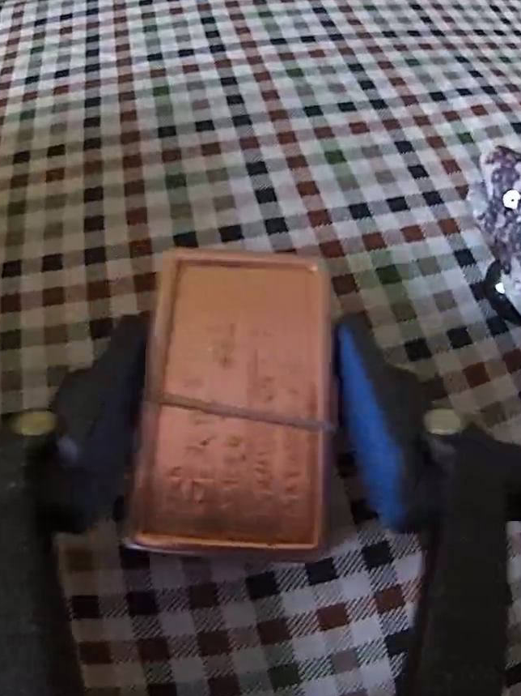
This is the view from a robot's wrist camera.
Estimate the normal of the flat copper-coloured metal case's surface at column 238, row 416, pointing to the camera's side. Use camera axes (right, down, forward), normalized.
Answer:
[0.05, -0.26, -0.96]
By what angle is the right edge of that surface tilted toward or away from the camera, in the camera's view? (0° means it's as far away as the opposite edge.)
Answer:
1° away from the camera.
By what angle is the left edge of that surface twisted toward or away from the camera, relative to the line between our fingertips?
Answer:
0°.
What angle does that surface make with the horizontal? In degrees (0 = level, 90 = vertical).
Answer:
6°.
